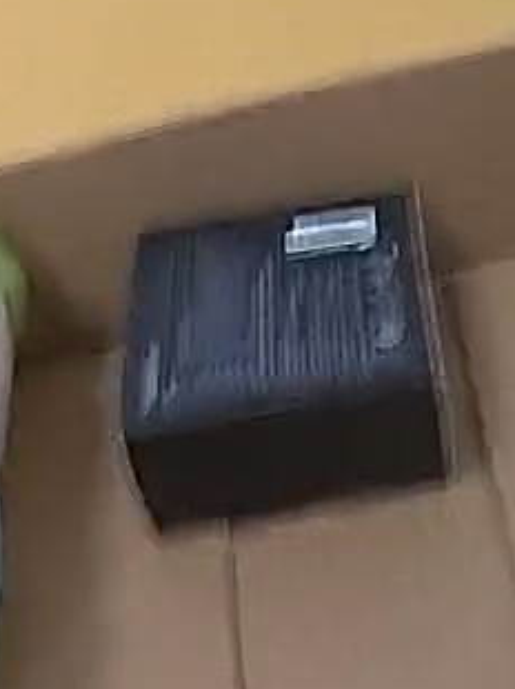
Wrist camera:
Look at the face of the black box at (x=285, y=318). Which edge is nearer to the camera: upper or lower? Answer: lower
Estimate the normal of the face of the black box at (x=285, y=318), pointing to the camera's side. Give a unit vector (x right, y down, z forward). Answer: x=-0.17, y=-0.75, z=-0.64
